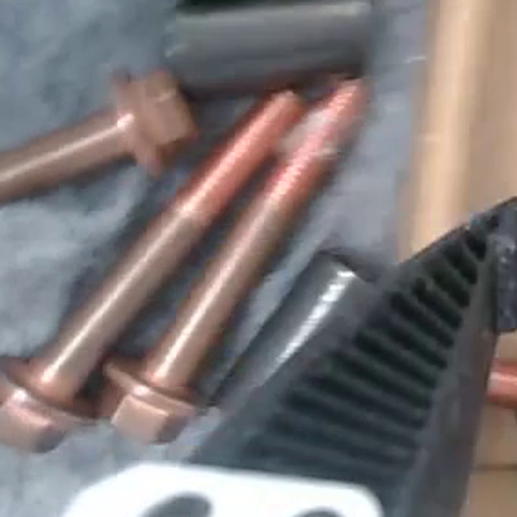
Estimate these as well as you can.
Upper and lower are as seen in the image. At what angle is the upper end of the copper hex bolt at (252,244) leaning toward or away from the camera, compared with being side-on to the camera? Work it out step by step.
Ends: upper (360,81); lower (126,435)
Axis, lower to upper (right, down, forward): (0.51, -0.86, -0.03)
Result: toward the camera by 1 deg
